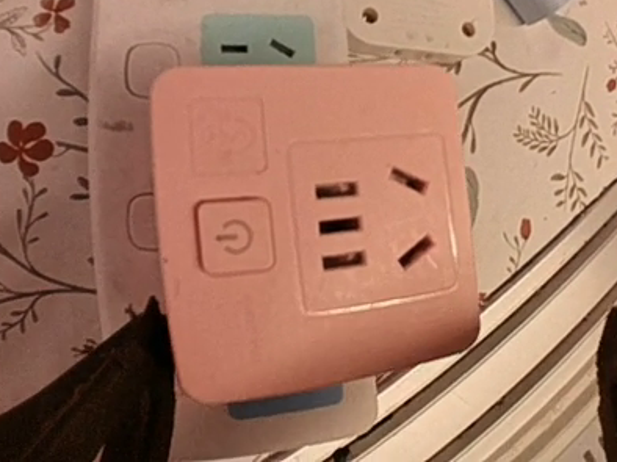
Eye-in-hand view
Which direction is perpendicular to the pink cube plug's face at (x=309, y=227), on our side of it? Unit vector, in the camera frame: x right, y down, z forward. x=0.24, y=0.05, z=-0.97
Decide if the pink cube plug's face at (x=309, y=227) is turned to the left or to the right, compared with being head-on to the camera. Right
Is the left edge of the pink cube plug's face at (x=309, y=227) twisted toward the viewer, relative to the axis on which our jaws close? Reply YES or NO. YES
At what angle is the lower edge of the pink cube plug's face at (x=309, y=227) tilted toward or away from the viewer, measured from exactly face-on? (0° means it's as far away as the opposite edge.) 3 deg away
